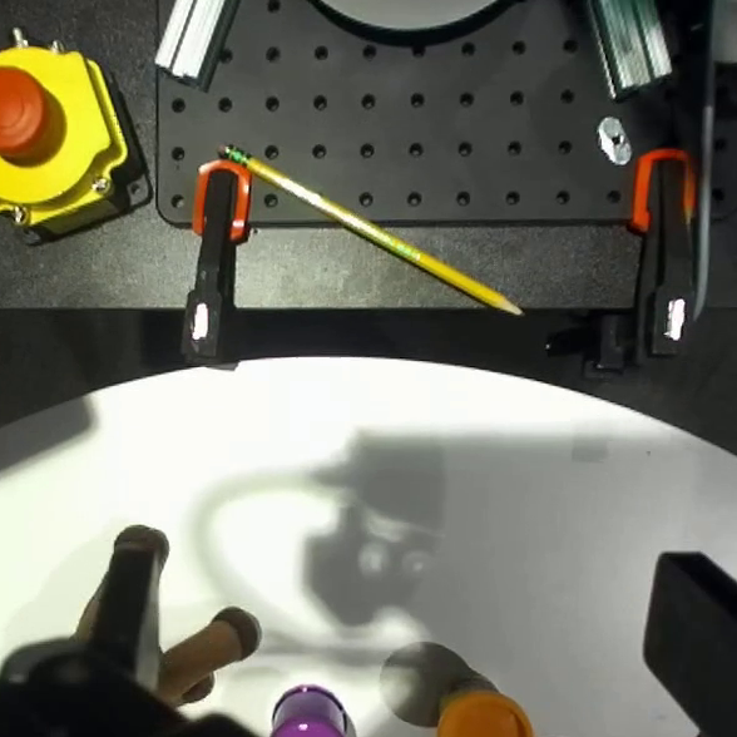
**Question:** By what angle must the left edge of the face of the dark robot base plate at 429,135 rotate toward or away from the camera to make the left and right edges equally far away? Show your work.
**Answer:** Normal (right, down, forward): [0.04, -0.05, -1.00]
Result: Turn it 6 degrees away from the camera.

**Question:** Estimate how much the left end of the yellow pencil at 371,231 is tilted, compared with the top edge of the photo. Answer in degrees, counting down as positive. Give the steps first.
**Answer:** Ends: left 222,147; right 520,315
Result: -29

